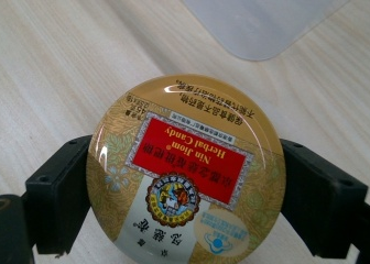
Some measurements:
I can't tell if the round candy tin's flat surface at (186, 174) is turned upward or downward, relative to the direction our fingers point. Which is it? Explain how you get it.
Normal (right, down, forward): (0.09, -0.08, -0.99)
Fingers: (-0.11, -0.31, 0.94)
Result: up

